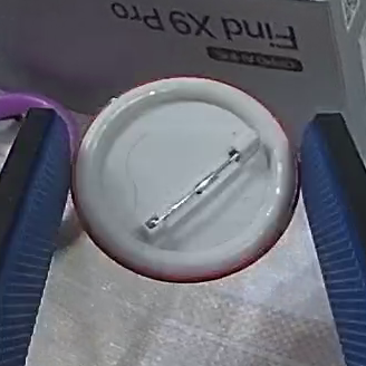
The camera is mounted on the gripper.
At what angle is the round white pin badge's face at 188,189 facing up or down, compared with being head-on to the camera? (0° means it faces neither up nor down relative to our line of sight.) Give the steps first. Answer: Normal (right, down, forward): (0.06, -0.33, -0.94)
Result: 19 deg up.
